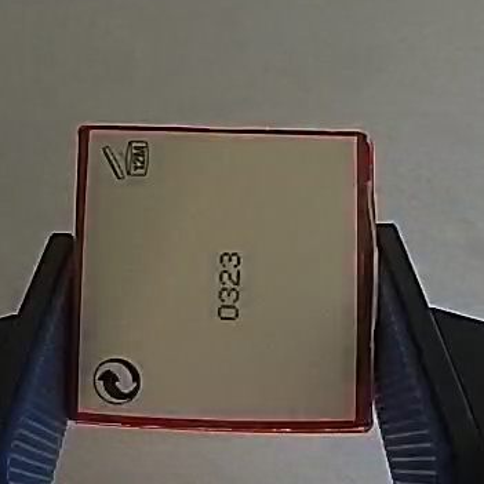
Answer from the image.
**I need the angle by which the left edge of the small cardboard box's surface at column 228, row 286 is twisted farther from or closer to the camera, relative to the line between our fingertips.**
farther by 3°

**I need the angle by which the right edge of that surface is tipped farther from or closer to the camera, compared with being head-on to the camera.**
closer by 2°

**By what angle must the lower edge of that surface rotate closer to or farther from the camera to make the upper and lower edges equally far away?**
turn it closer to the camera by 4°

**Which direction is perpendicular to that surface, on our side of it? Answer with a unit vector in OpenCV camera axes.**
(-0.02, 0.02, -1.00)

